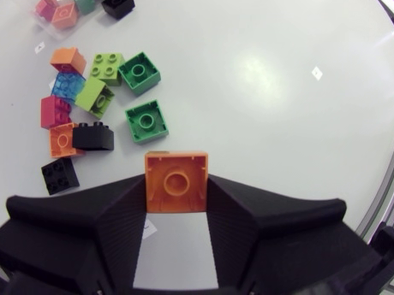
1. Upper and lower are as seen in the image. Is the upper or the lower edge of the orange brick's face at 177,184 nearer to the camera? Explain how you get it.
Normal (right, down, forward): x=0.13, y=0.08, z=-0.99
Result: the upper edge
